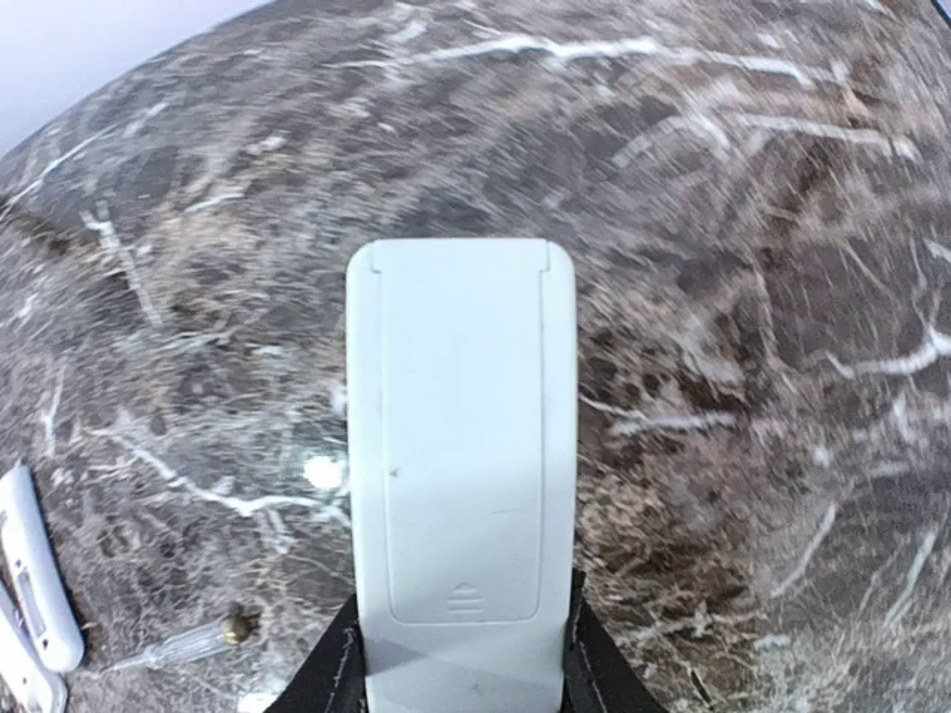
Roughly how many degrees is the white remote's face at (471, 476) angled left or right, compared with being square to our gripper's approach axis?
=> Left by 2 degrees.
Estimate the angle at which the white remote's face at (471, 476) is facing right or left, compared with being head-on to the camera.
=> Left by 1 degree.
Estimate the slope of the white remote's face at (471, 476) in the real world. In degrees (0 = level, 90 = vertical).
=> 18 degrees.
